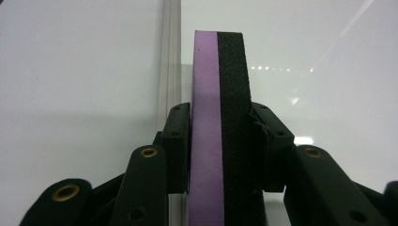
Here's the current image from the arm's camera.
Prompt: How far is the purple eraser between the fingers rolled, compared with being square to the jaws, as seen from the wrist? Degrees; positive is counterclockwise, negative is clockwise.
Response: -2

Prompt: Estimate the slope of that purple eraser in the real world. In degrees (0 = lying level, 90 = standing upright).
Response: 5°

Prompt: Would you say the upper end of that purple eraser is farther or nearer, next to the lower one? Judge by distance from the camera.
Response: Farther

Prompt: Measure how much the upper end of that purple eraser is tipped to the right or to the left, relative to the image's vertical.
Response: 0°

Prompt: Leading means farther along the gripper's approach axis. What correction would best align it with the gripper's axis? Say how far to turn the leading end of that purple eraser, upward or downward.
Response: Turn it 48° down

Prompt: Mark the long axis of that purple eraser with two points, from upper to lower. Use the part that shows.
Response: (206,31) and (205,225)

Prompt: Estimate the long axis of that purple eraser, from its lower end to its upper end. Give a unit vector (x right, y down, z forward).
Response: (0.02, -0.91, 0.41)

